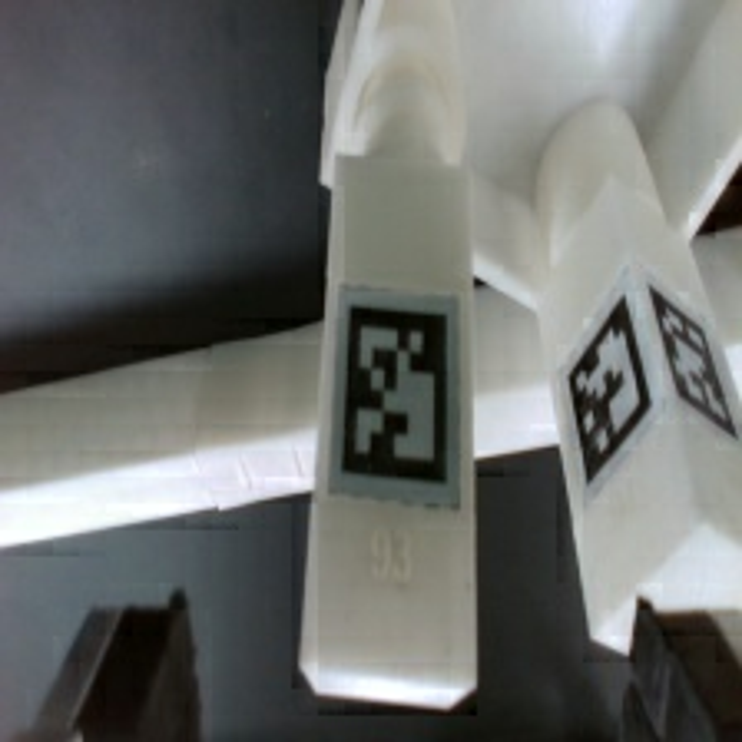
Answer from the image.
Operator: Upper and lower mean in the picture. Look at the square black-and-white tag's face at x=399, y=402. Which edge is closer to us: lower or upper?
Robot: the lower edge
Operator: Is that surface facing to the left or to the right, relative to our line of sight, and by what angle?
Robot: 3 deg to the right
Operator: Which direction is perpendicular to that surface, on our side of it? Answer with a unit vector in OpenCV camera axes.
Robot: x=0.00, y=-0.38, z=-0.93
